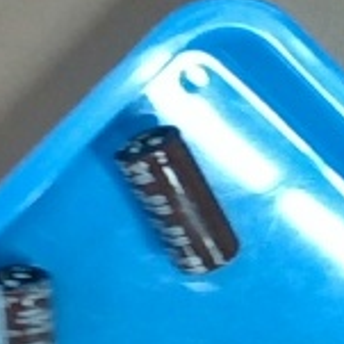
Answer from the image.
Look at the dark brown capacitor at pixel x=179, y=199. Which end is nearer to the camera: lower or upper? The upper end
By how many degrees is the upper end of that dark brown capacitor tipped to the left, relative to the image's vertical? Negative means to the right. 30
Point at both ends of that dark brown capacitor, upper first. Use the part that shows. x=141, y=133 and x=217, y=268
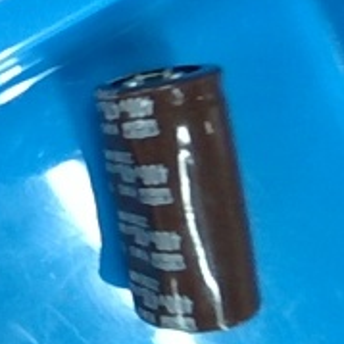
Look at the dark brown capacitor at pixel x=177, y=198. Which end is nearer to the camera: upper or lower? The upper end
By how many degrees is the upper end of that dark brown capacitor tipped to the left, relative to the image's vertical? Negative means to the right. 11
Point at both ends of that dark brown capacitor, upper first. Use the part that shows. x=151, y=71 and x=203, y=331
